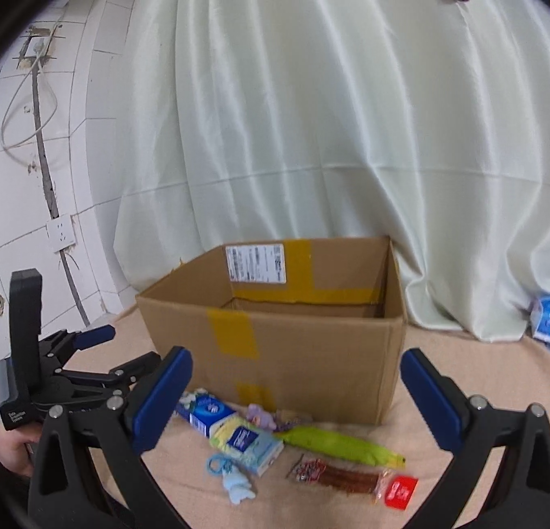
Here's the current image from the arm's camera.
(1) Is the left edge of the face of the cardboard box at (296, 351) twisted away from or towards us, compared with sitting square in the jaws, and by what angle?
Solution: Away from us by 17 deg.
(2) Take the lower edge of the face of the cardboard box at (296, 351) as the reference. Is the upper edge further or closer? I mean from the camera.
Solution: Closer.
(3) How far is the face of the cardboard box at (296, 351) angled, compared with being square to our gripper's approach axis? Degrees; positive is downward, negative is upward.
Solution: 11
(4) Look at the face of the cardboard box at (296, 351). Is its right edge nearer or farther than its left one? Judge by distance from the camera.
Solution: Nearer.
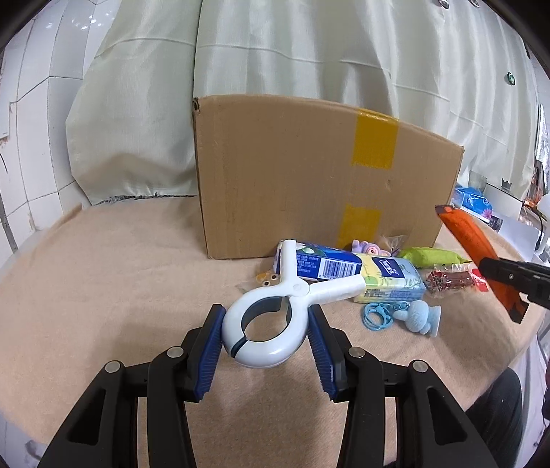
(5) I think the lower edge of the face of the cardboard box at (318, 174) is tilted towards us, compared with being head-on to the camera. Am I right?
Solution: No.
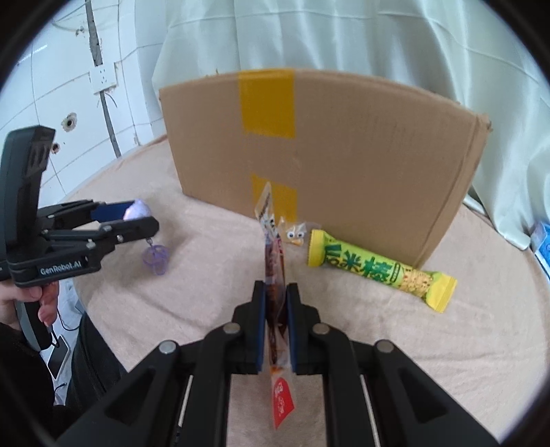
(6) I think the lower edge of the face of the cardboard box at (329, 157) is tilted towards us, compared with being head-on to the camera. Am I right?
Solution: No.
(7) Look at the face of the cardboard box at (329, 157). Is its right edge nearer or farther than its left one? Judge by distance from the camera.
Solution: Nearer.
